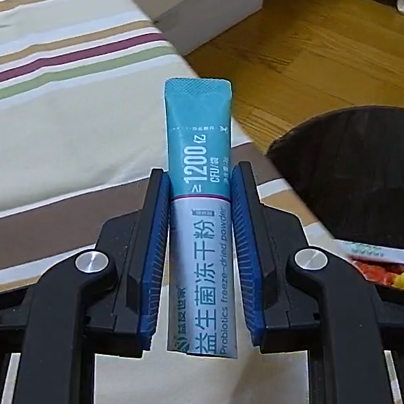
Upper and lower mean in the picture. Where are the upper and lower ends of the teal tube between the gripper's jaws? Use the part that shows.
[199, 78] and [202, 359]

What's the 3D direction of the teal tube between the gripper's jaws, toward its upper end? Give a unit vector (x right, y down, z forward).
x=-0.01, y=-0.91, z=0.41

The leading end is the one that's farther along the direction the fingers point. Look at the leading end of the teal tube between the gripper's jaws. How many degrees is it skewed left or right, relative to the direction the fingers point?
0 degrees.

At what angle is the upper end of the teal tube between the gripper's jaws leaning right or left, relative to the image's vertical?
Left by 1 degree.

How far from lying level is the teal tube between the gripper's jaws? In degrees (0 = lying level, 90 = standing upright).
11 degrees.

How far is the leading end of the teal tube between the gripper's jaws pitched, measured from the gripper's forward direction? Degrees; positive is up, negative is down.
34

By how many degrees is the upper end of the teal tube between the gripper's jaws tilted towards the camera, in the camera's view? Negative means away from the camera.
-24

